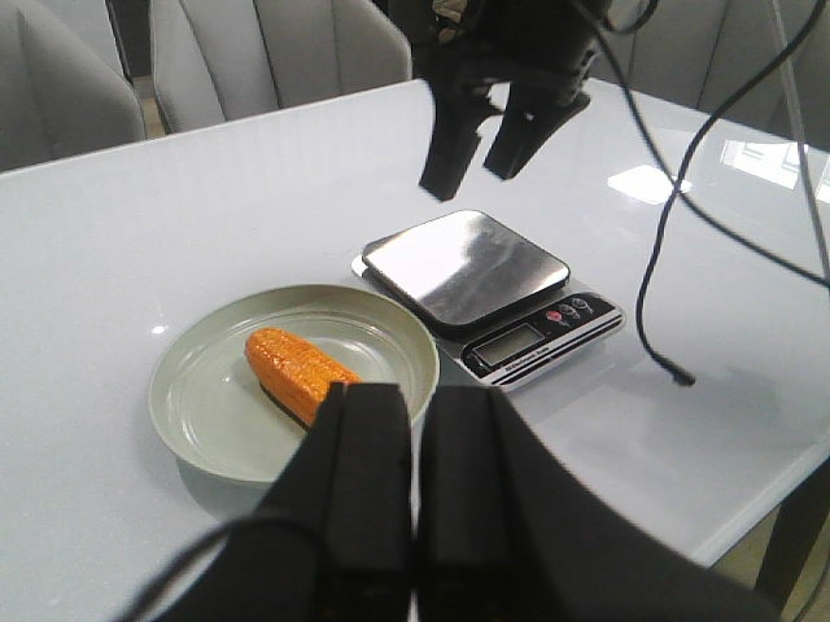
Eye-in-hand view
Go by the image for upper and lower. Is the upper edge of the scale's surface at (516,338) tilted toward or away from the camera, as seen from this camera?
away
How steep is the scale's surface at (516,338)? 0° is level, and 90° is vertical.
7°
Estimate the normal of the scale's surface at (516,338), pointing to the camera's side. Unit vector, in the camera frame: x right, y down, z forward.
[0.06, -0.73, -0.68]
